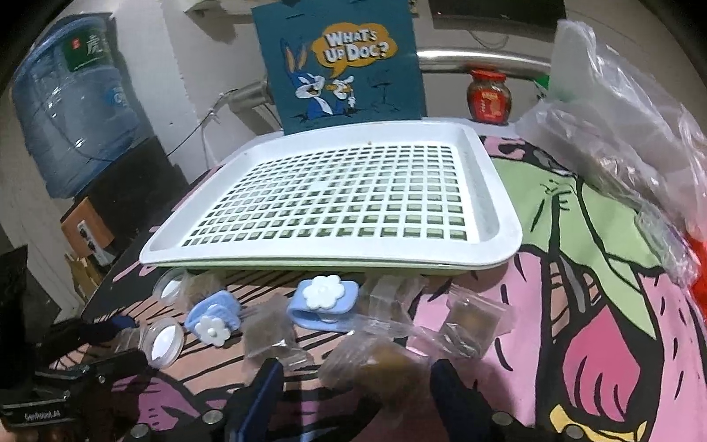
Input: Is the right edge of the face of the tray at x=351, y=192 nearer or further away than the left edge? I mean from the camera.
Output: nearer
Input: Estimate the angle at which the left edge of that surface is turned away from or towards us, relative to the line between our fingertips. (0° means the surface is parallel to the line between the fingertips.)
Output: 11° away
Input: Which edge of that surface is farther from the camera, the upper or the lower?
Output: upper
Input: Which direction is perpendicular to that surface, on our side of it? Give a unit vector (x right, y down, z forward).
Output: [-0.18, -0.81, -0.55]
